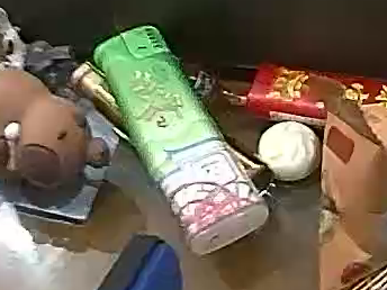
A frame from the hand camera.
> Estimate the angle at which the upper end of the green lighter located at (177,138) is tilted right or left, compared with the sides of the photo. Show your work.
Ends: upper (119,31); lower (238,243)
Result: left by 29°
